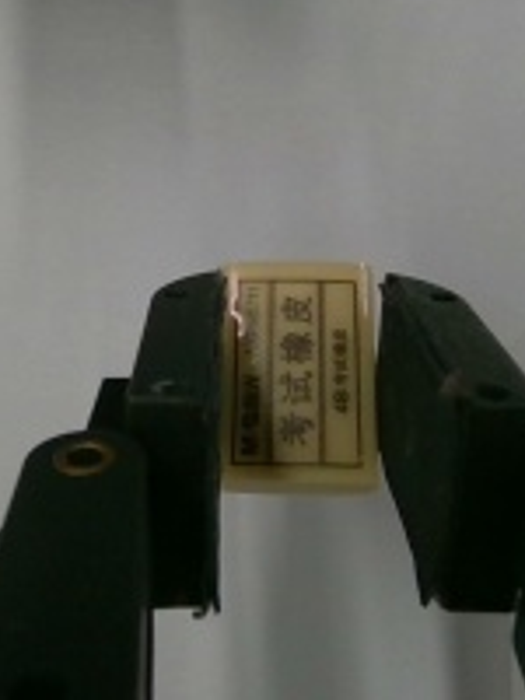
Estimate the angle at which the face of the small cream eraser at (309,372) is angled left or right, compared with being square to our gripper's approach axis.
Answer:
7 deg left
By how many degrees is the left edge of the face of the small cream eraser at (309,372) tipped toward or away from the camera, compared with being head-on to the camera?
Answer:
0 deg
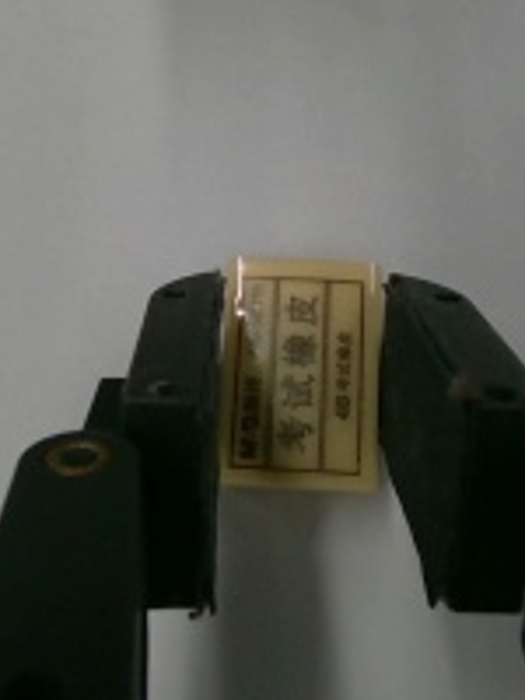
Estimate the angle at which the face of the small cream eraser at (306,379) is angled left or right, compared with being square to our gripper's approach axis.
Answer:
5 deg left
